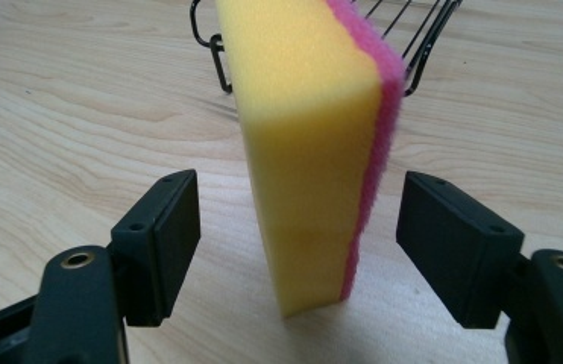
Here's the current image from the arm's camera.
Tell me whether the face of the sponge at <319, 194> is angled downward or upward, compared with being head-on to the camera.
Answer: downward
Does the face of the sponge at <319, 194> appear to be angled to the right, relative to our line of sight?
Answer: yes
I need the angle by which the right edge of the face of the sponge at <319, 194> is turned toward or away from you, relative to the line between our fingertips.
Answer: 12° away from me
